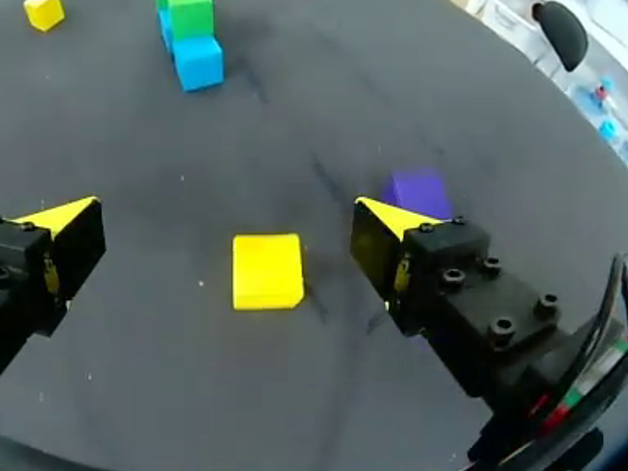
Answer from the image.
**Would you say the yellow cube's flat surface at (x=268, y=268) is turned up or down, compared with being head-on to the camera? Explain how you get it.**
Normal (right, down, forward): (0.18, -0.37, -0.91)
Result: up

